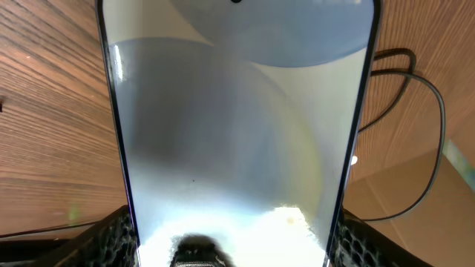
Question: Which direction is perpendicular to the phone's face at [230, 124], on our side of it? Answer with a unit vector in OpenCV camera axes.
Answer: [-0.06, 0.36, -0.93]

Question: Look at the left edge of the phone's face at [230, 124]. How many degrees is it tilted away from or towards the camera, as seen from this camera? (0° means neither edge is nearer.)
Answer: away by 5°

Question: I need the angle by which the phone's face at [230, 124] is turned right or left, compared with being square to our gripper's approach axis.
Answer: left by 3°

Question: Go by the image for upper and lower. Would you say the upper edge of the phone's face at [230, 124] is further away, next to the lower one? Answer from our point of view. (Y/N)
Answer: N

